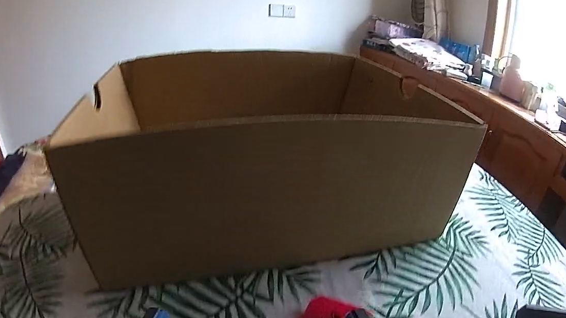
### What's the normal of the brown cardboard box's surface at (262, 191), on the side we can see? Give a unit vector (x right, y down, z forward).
[0.29, 0.51, -0.81]

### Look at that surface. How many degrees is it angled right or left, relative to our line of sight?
right by 17 degrees

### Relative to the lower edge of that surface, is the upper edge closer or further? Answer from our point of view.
closer

